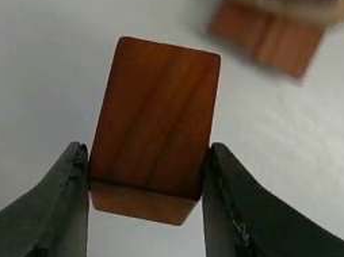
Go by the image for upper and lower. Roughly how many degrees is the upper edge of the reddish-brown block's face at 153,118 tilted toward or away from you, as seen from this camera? away by 16°
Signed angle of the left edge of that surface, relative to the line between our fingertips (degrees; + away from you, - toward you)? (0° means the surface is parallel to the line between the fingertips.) -3
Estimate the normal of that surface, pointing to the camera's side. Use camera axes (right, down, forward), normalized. (0.09, -0.26, -0.96)
